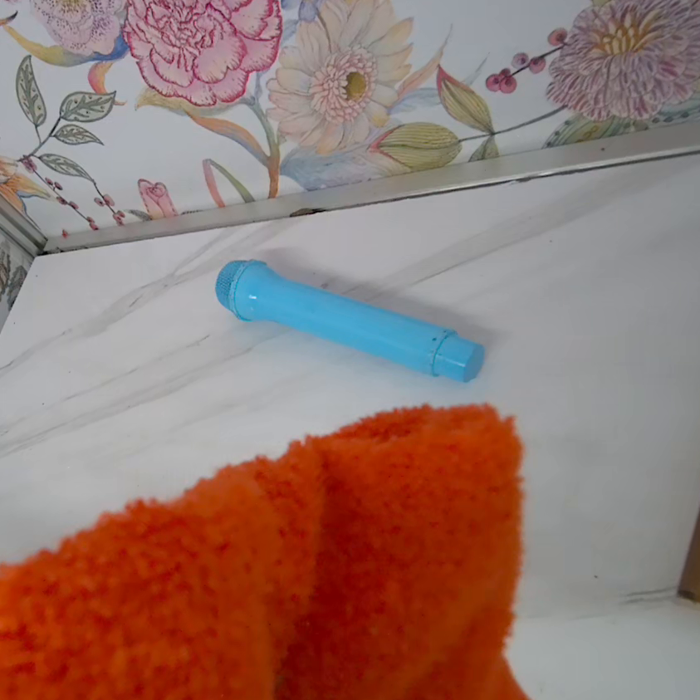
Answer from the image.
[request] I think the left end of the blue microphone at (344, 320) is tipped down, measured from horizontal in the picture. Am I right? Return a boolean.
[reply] false
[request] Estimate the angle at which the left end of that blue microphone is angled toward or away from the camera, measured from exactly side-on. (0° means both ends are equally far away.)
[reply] away from the camera by 32°
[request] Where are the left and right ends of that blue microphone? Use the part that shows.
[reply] (218, 277) and (481, 366)
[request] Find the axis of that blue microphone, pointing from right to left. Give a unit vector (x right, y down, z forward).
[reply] x=-0.82, y=-0.31, z=0.48
